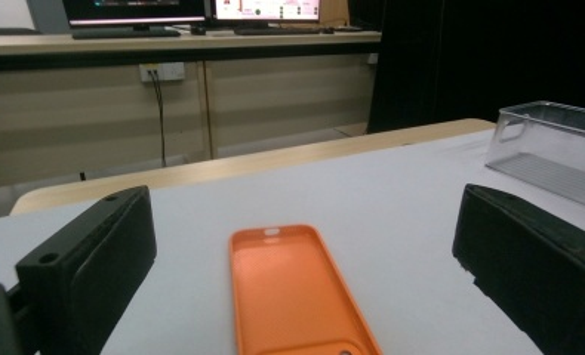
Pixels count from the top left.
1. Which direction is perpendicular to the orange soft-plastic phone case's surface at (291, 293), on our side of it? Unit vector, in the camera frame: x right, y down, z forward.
[0.02, -0.89, -0.46]
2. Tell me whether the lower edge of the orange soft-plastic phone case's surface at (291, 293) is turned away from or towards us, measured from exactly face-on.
Towards.
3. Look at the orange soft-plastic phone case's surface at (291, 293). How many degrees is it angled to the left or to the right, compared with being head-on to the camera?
2° right.
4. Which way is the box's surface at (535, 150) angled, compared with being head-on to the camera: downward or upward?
Down.
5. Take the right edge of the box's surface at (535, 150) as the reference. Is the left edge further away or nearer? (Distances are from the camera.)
Further away.
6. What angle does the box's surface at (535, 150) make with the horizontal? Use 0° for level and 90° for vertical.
87°.
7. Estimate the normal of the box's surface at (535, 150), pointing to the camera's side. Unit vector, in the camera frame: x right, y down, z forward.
[-0.87, 0.26, -0.43]
